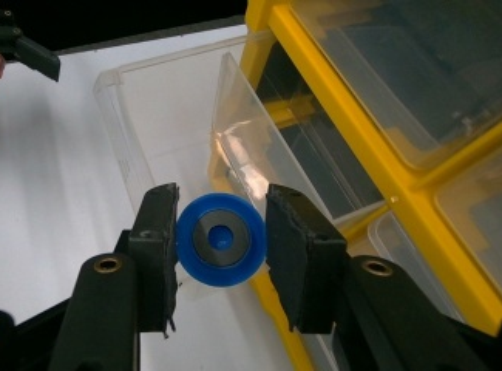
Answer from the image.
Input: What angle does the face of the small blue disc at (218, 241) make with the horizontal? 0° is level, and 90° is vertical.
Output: 16 degrees
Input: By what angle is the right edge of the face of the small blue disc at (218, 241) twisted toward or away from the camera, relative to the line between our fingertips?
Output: 4 degrees toward the camera
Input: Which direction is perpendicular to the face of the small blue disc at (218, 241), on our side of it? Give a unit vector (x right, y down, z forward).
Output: x=0.11, y=-0.25, z=-0.96
